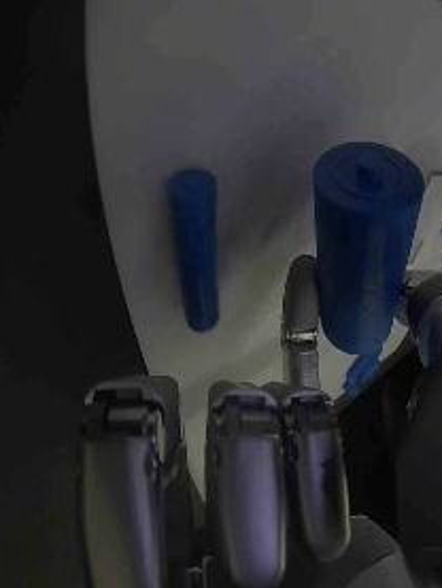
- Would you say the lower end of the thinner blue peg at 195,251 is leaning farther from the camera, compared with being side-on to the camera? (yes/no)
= Yes.
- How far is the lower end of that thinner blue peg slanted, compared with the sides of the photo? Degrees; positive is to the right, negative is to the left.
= 4
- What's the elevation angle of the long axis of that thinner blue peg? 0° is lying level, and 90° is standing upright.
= 1°.
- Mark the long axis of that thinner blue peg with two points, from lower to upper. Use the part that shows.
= 204,332 and 191,168
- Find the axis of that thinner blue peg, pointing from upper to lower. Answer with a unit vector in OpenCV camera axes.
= x=0.04, y=0.71, z=0.71
